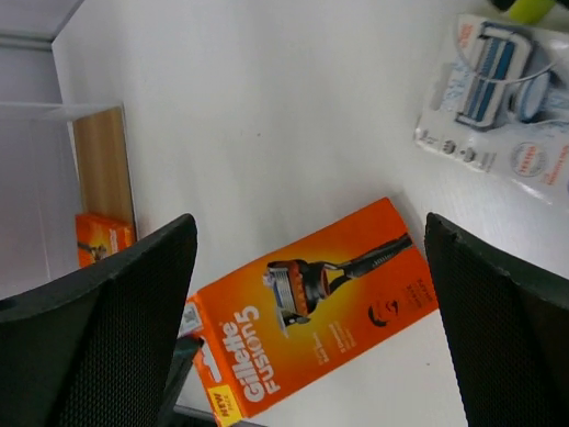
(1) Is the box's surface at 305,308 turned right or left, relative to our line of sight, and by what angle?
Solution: right by 4 degrees
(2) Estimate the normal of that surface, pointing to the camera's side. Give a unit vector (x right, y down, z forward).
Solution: x=0.02, y=-0.20, z=-0.98
